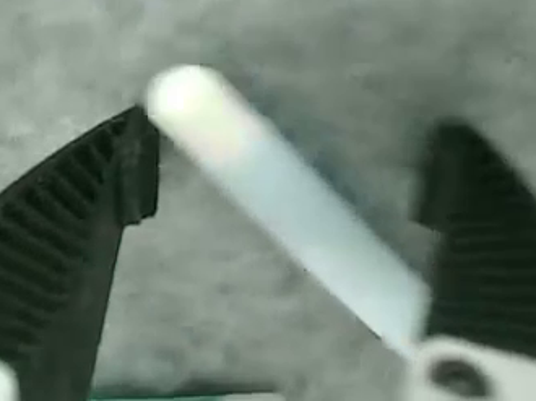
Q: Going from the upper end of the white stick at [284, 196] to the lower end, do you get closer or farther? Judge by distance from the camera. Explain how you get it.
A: Ends: lower [424, 338]; upper [161, 70]
Axis, upper to lower (right, down, forward): (0.62, 0.60, 0.52)
Result: Farther.
